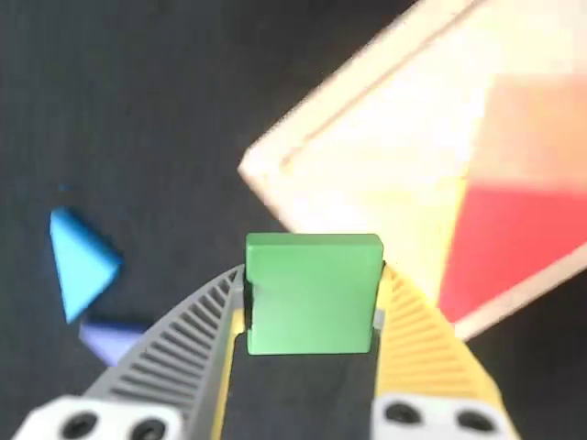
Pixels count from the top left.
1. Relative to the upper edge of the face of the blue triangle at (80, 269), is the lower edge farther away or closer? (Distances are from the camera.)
Farther away
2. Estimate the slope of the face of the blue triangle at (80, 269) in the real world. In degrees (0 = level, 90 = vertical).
0 degrees
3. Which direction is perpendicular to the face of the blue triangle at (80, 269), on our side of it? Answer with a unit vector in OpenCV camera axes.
[-0.04, 0.40, -0.92]
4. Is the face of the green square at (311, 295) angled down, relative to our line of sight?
Yes
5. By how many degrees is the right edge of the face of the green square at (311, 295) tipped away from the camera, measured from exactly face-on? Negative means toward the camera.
8
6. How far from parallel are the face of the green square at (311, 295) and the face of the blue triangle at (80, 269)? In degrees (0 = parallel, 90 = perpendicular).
7 degrees
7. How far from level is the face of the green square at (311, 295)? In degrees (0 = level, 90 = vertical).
7 degrees
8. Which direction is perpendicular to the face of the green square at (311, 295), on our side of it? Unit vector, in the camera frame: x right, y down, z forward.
[0.08, 0.36, -0.93]
